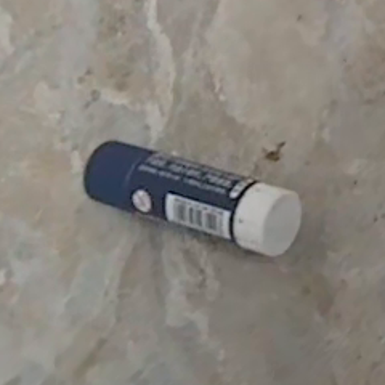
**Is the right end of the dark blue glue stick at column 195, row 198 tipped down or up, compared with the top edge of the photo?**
down

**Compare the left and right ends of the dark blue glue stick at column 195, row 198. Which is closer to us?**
right

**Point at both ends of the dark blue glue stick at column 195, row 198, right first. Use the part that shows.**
column 297, row 230 and column 87, row 164

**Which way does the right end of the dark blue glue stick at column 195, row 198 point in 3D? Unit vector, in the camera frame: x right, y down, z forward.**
[0.75, 0.25, -0.61]

